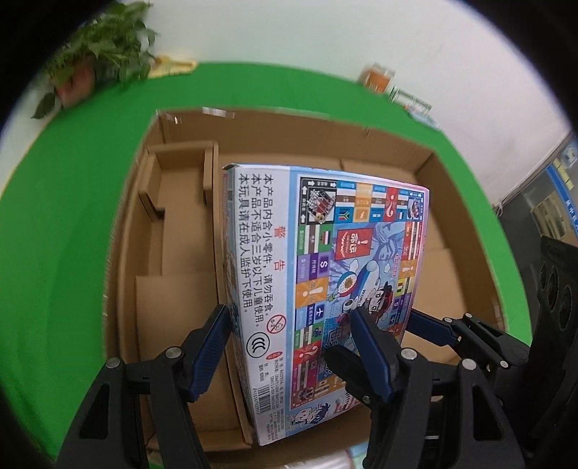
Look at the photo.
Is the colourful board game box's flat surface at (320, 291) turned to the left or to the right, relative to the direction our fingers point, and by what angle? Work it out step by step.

Normal (right, down, forward): x=0.41, y=0.15, z=-0.90
Fingers: x=-0.01, y=-0.20, z=0.98
Result: 24° right

